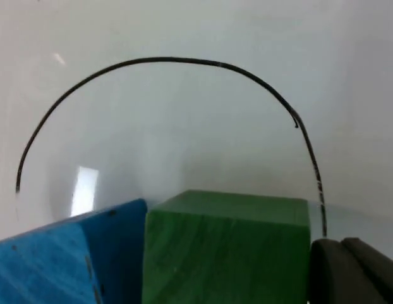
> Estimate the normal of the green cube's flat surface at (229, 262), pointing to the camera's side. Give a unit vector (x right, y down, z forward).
[-0.29, -0.02, -0.96]
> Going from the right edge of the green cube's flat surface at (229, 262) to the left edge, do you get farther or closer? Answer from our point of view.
farther
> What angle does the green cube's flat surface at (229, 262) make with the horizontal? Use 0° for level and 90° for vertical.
2 degrees
